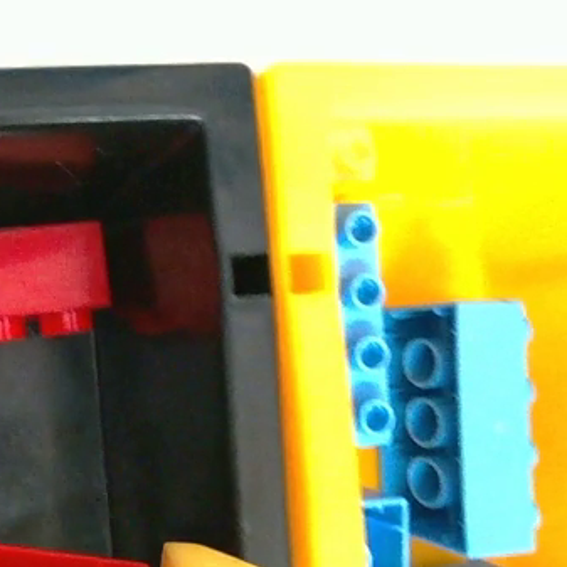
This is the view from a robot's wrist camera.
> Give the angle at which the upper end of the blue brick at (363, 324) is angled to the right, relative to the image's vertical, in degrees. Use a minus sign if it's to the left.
-5
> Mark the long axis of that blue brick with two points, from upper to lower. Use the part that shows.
(352, 202) and (374, 446)
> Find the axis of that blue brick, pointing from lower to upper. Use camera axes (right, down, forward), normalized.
(-0.10, -0.99, 0.04)
